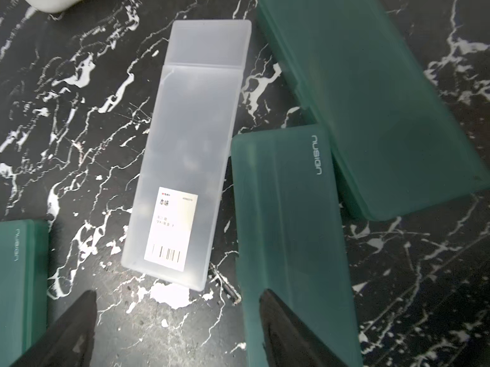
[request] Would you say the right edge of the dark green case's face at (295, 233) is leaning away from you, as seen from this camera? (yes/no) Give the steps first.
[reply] Normal (right, down, forward): [0.08, -0.14, -0.99]
Result: yes
